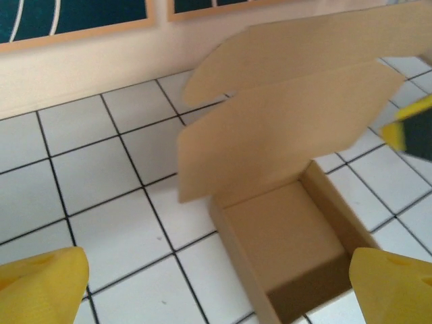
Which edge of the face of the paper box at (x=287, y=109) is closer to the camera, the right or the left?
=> The left edge
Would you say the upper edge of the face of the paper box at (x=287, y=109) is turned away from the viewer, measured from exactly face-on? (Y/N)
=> N
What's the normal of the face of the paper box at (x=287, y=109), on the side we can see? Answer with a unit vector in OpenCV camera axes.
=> (0.39, 0.79, -0.47)
